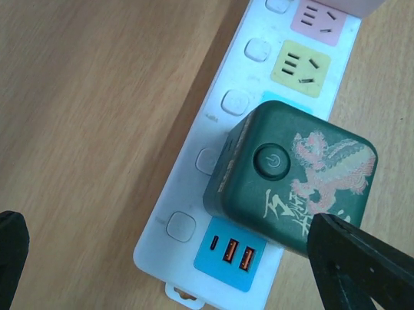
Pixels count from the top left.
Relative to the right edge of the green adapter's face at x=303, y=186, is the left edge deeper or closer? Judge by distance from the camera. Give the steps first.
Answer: Normal (right, down, forward): [0.14, -0.16, -0.98]
Result: Closer.
